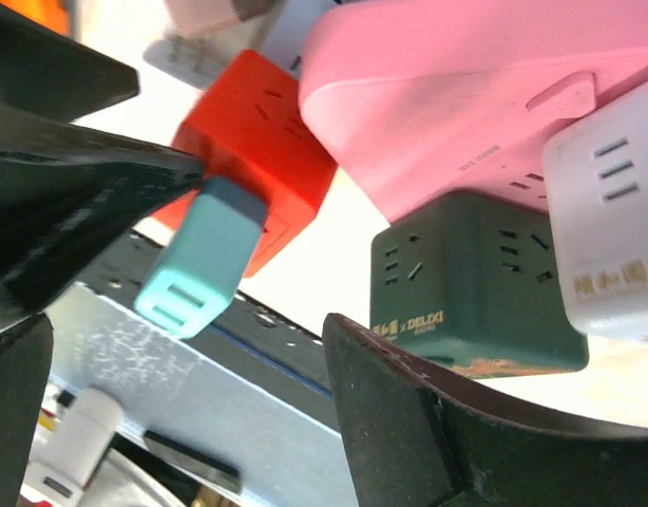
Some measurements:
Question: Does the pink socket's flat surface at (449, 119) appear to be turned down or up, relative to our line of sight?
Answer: Down

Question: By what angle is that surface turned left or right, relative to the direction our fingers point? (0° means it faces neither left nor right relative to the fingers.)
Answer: Left by 13 deg

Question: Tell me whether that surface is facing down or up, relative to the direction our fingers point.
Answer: Down

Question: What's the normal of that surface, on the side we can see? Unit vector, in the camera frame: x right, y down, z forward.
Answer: x=-0.12, y=0.91, z=-0.39

